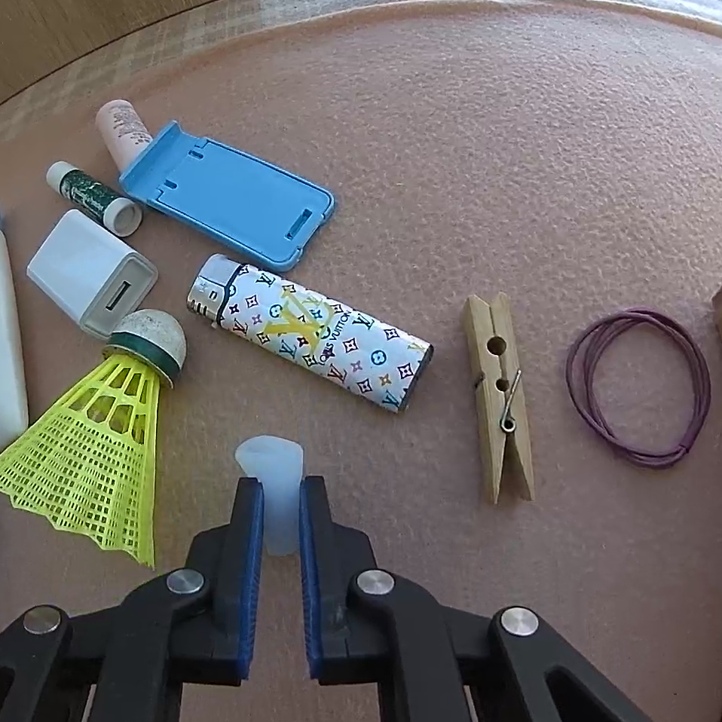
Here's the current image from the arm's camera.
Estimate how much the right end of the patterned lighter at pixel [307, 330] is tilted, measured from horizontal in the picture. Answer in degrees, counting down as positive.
25
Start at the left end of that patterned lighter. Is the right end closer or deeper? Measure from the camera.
Closer.
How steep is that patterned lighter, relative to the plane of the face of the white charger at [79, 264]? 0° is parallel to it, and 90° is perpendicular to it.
2°.
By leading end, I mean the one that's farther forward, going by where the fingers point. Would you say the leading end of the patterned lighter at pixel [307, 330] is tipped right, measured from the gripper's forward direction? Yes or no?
No.
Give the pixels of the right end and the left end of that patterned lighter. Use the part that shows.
[419, 384] and [194, 279]
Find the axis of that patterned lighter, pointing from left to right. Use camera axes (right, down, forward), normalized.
x=0.87, y=0.42, z=-0.25
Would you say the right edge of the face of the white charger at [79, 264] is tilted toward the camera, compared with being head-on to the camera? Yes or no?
Yes.
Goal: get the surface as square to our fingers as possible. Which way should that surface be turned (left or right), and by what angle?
Turn it right by 19°.
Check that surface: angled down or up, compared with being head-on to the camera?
Up.
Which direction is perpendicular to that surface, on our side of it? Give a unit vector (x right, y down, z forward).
x=-0.11, y=-0.26, z=-0.96
